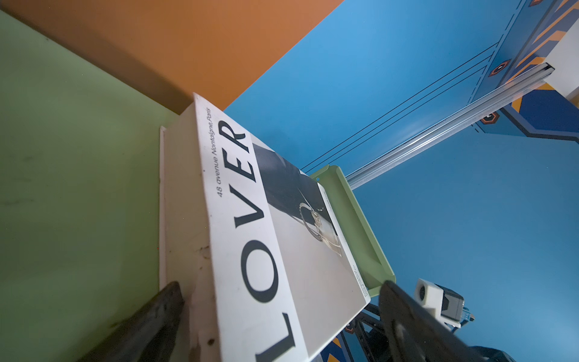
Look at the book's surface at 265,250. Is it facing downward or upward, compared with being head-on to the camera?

up

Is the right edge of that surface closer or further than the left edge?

further

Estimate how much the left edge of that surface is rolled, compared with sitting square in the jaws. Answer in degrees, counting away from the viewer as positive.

-53

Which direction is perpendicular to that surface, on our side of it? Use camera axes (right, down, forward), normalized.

x=0.81, y=-0.48, z=-0.34

